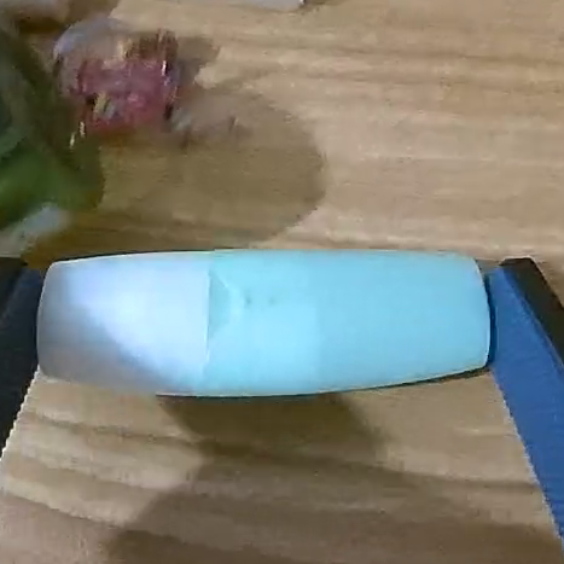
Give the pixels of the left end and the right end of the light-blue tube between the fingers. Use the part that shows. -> (39,328) and (489,310)
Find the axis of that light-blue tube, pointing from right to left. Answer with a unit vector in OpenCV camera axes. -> x=-0.99, y=0.04, z=-0.10
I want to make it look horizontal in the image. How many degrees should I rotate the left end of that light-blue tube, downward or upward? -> Turn it 2° upward
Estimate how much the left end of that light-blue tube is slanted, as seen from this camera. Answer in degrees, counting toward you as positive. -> 4
